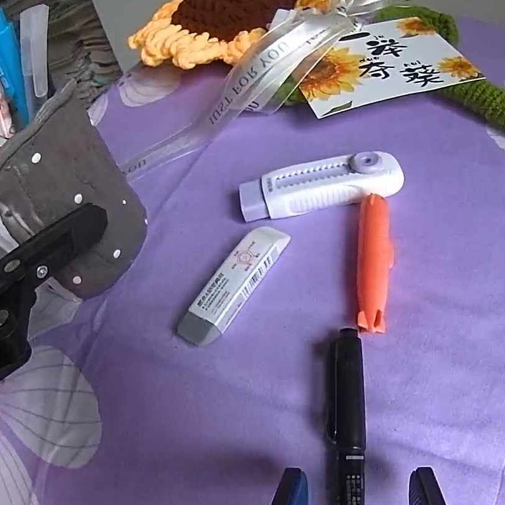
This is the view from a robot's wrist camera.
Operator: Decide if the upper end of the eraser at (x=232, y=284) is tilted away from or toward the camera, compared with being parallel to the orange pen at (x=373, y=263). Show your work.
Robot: Ends: upper (x=278, y=227); lower (x=190, y=344)
Axis, lower to upper (right, down, forward): [0.58, -0.73, 0.35]
Other ends: upper (x=376, y=193); lower (x=370, y=333)
Other axis, lower to upper: [0.14, -0.86, 0.48]
Result: toward
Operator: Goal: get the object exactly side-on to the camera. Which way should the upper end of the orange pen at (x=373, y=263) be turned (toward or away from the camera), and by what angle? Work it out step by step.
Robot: Ends: upper (x=376, y=193); lower (x=370, y=333)
Axis, lower to upper (right, down, forward): [0.14, -0.86, 0.48]
Result: turn it toward the camera by 30 degrees
